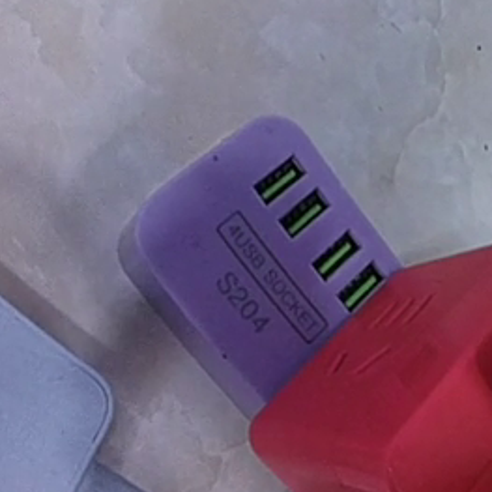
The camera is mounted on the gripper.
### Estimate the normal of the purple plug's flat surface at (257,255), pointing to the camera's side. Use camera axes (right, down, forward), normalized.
[0.26, -0.14, -0.96]

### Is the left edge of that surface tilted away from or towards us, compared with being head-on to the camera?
towards

